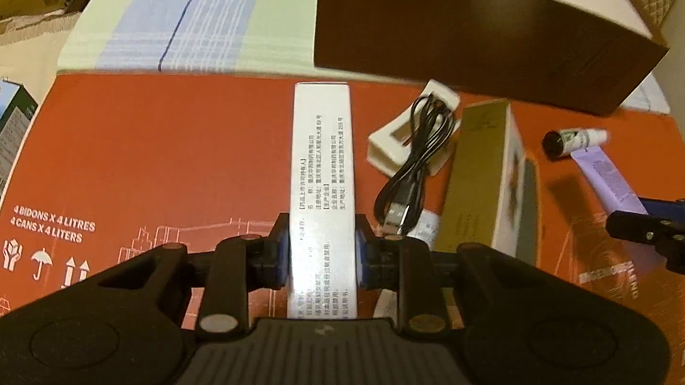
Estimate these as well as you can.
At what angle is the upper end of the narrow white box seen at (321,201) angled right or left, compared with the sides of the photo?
0°

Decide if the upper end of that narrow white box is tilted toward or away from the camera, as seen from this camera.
away

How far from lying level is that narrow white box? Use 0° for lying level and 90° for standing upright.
0°

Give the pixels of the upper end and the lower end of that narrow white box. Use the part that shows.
(322,82) and (320,318)

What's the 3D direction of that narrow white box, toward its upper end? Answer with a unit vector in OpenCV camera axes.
x=-0.02, y=-0.93, z=0.37

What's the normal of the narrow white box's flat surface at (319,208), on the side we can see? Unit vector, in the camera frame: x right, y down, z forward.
x=0.05, y=-0.36, z=-0.93

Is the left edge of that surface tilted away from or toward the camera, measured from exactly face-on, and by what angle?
0°

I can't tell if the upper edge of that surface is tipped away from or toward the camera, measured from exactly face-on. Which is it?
away

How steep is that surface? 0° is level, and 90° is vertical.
4°

